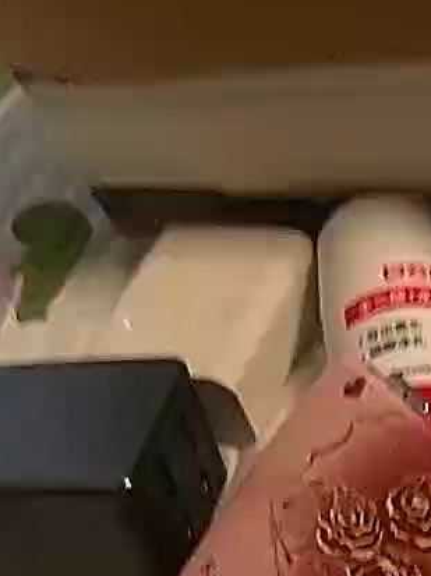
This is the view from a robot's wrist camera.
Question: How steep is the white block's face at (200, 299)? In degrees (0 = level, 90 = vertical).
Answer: 2 degrees

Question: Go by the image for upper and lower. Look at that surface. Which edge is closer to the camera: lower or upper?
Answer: the lower edge

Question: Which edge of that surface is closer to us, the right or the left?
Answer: the right edge

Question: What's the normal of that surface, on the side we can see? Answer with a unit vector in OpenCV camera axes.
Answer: [-0.31, -0.69, -0.65]

